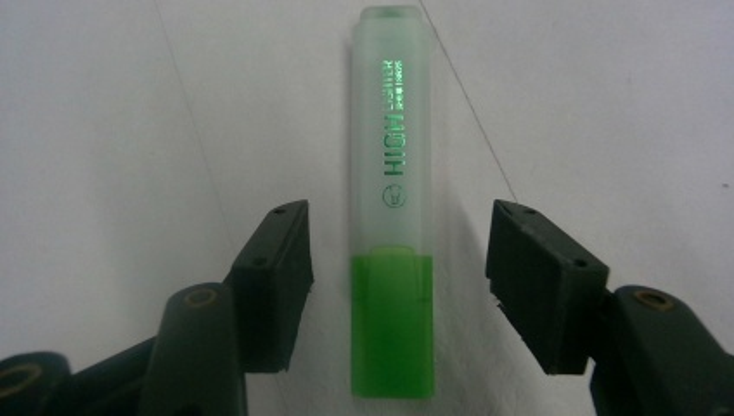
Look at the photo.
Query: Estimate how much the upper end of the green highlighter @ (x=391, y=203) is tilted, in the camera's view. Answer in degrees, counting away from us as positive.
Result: 12
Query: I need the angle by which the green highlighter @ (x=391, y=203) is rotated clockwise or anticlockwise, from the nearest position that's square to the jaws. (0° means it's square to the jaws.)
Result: 2° clockwise
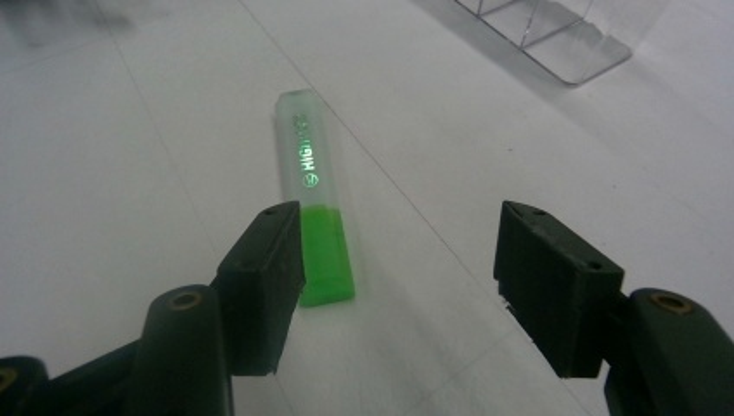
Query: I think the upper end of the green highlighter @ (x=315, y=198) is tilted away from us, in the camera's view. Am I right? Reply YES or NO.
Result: YES
